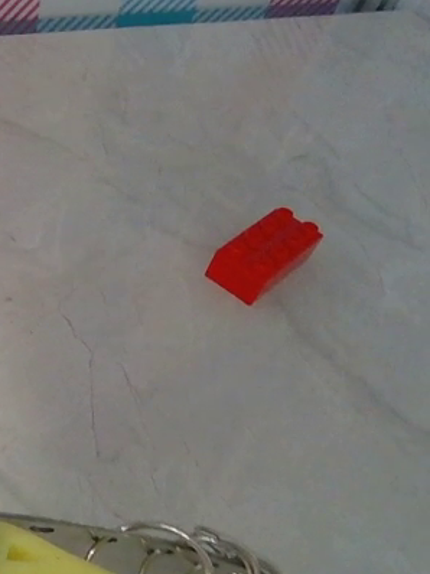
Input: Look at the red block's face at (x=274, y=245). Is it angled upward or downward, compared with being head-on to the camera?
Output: Upward.
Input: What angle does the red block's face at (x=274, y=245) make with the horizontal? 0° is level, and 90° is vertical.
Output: 3 degrees.
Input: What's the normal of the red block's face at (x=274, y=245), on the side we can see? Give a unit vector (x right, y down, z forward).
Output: (0.33, -0.65, -0.68)
